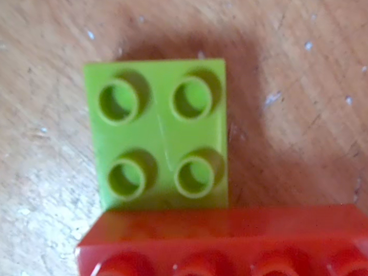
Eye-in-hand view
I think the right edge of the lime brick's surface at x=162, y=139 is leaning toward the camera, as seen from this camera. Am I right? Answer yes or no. Yes.
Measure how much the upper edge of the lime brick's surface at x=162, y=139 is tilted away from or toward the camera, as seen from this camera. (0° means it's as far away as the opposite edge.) 6° toward.
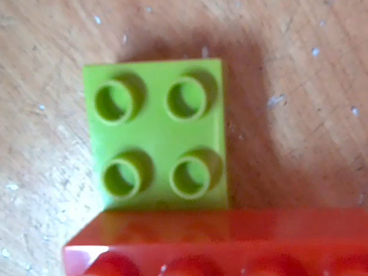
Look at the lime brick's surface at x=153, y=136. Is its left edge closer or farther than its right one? Farther.
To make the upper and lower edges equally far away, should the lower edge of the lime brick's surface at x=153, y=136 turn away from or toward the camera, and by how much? Turn it 5° toward the camera.
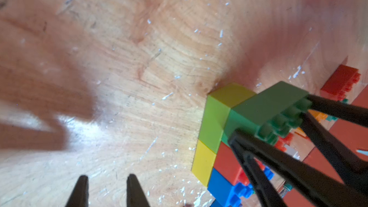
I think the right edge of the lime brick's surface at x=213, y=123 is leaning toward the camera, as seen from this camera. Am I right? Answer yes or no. Yes.
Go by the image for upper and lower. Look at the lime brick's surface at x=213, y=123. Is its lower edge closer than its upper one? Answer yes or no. No.
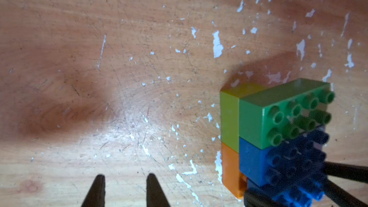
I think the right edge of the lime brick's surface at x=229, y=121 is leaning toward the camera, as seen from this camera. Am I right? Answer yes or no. Yes.
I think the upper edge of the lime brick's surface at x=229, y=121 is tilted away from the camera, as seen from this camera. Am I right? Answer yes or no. No.
